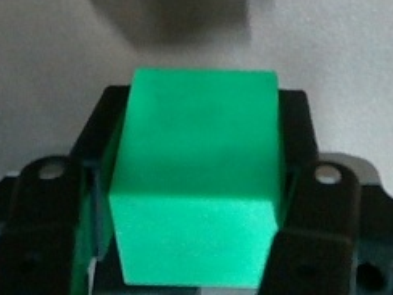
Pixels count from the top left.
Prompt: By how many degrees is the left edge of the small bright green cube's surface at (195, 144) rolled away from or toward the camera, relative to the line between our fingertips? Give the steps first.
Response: Normal (right, down, forward): (-0.02, -0.58, -0.81)
Line between the fingertips: (1.00, 0.00, -0.08)
Result: toward by 3 degrees

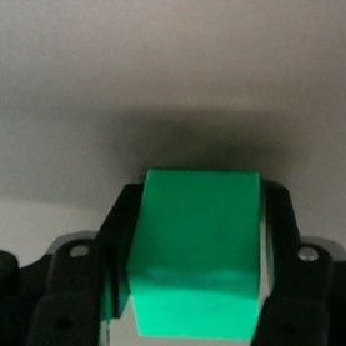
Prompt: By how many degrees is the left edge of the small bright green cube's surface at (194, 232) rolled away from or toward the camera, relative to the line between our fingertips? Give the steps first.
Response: Normal (right, down, forward): (-0.08, -0.56, -0.82)
Line between the fingertips: (0.99, 0.00, -0.13)
Result: toward by 2 degrees

